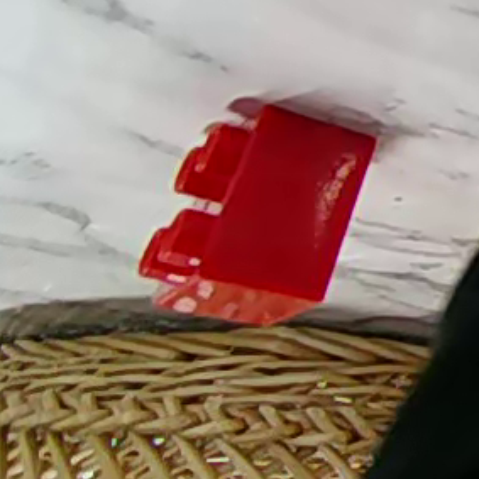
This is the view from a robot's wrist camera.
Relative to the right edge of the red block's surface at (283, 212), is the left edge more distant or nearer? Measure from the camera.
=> nearer
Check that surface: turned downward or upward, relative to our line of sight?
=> up
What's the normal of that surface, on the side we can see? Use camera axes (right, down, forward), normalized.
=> (0.20, -0.16, -0.97)
